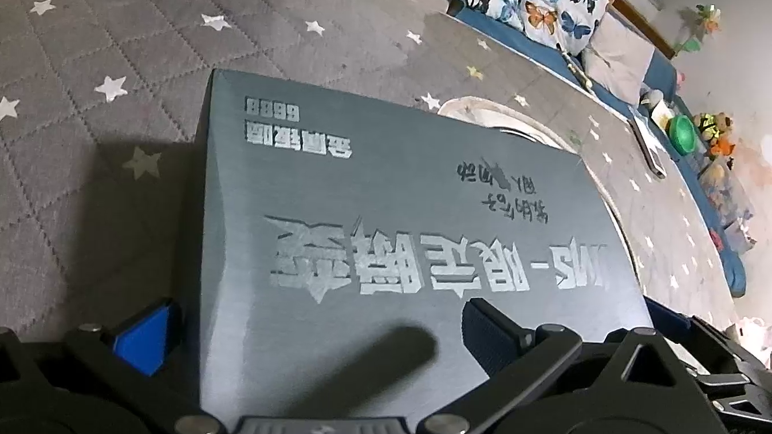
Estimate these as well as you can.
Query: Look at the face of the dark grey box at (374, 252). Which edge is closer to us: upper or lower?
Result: The lower edge.
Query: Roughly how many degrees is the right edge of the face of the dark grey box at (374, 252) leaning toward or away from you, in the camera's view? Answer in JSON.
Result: {"direction": "away", "degrees": 29}
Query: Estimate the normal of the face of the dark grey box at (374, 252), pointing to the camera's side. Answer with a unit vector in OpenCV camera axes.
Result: x=0.44, y=-0.52, z=-0.73
